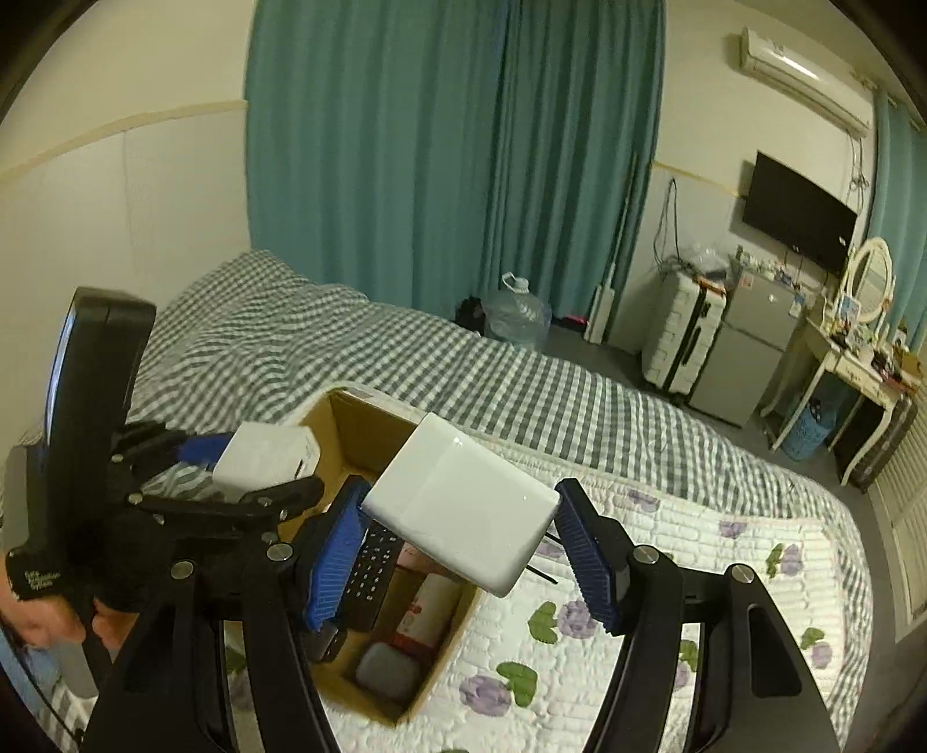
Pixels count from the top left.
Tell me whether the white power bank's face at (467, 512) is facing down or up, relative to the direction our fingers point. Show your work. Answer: Normal (right, down, forward): x=0.14, y=-0.49, z=-0.86
Fingers: x=0.00, y=-0.22, z=0.97
Result: Up.
